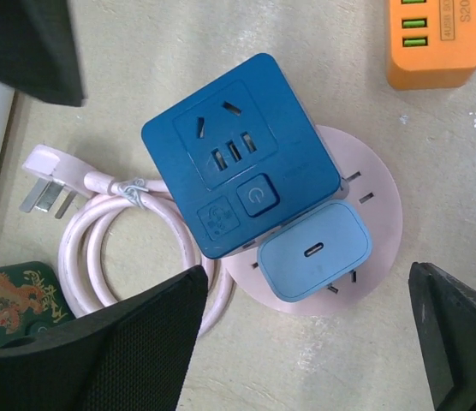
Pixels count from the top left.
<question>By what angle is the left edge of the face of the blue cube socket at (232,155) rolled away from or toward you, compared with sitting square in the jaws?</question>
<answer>5 degrees away from me</answer>
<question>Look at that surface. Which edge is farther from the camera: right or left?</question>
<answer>The left edge</answer>
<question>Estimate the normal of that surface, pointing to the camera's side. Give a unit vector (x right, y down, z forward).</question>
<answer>x=-0.32, y=-0.01, z=-0.95</answer>
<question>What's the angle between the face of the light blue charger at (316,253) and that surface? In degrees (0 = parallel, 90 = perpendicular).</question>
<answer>4 degrees</answer>
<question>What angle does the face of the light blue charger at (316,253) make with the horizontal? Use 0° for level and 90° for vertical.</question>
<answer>6 degrees</answer>
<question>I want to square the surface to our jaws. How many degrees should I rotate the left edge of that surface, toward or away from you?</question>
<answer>Turn it 2 degrees toward me</answer>
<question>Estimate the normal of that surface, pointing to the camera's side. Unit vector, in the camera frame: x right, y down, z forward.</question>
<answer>x=-0.28, y=-0.07, z=-0.96</answer>
